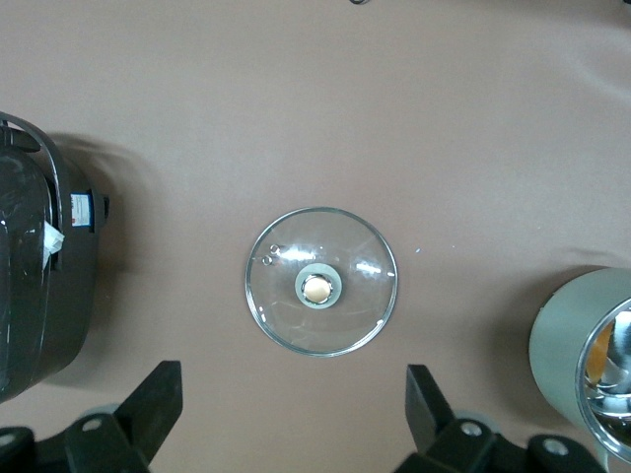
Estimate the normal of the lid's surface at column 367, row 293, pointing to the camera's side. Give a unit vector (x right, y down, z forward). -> x=-0.06, y=0.06, z=-1.00
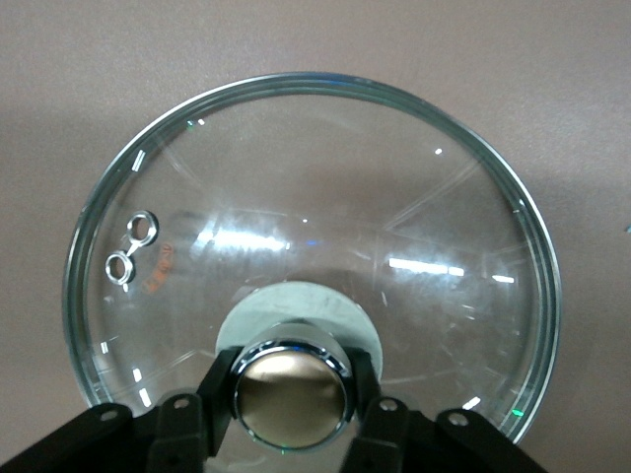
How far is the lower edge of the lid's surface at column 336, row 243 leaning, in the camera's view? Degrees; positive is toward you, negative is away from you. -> -12
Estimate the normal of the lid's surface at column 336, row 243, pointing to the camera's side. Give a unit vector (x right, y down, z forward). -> x=-0.07, y=0.19, z=-0.98
